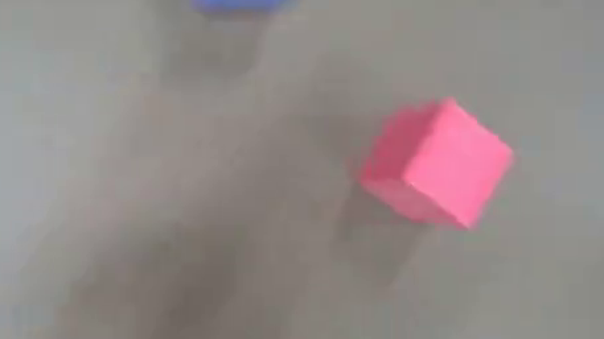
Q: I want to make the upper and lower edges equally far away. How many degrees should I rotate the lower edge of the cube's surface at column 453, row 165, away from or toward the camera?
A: Turn it away from the camera by 2°
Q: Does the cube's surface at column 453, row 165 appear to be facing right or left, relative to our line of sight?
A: Right
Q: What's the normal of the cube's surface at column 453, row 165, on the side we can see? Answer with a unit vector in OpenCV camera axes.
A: (0.43, -0.04, -0.90)
